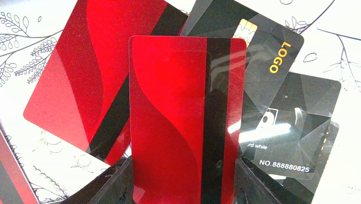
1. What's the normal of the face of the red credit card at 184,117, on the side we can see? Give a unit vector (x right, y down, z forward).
[-0.01, 0.14, -0.99]
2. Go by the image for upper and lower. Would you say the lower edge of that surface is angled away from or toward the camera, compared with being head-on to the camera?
Away.
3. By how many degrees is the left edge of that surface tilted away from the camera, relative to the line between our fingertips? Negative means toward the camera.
-1
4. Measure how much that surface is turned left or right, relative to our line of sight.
0 degrees.
